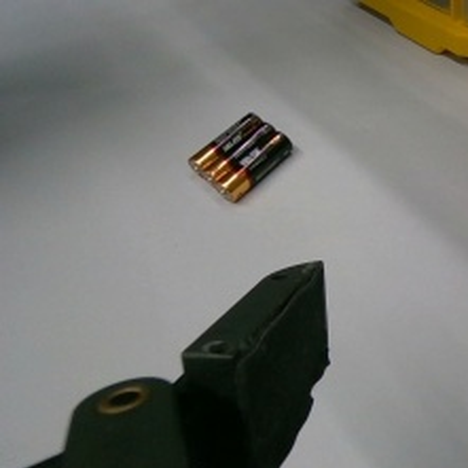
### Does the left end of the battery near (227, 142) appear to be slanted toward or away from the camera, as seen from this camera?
Toward the camera.

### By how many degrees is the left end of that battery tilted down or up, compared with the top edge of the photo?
40° down.

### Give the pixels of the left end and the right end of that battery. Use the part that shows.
(194, 169) and (258, 116)

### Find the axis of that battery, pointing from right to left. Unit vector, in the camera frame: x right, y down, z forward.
[-0.67, 0.71, -0.22]

